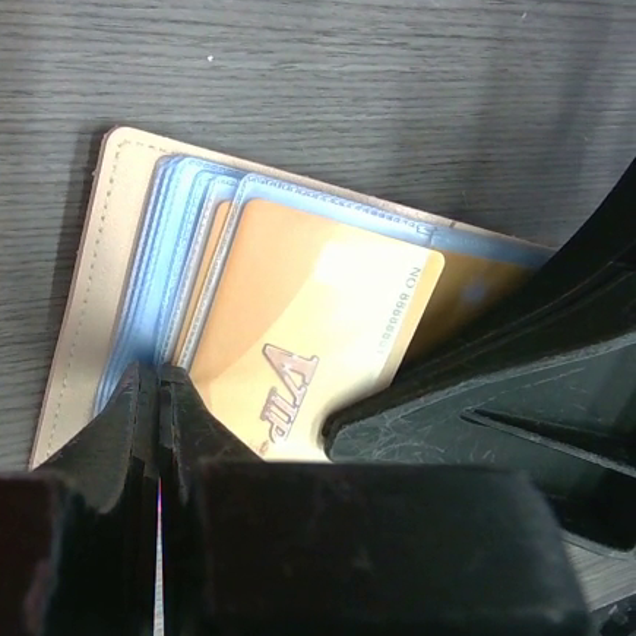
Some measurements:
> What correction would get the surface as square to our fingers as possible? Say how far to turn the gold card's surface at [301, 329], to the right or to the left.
Turn it left by 5°
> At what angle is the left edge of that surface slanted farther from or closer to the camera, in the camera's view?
Closer by 18°
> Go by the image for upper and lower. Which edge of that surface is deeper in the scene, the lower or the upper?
Lower
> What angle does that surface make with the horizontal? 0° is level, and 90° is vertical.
16°
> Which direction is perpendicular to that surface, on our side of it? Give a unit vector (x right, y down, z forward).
(0.32, 0.34, -0.89)
